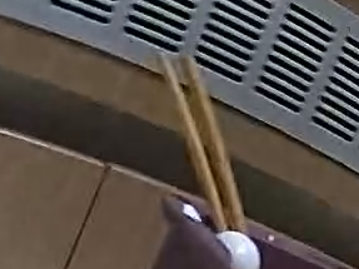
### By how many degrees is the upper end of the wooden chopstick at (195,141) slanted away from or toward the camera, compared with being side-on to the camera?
away by 6 deg

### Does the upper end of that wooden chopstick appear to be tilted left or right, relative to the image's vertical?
left

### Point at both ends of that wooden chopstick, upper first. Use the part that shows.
(165,54) and (221,230)

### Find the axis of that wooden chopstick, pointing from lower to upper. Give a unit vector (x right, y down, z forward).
[-0.27, -0.96, 0.12]

